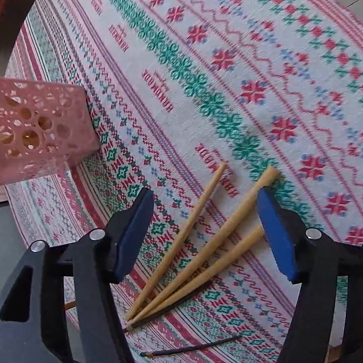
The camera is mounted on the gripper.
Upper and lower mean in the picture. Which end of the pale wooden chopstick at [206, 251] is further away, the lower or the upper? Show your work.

Ends: lower [130, 324]; upper [274, 167]
Axis, upper to lower (right, down, forward): (-0.48, 0.76, 0.43)
Result: Lower

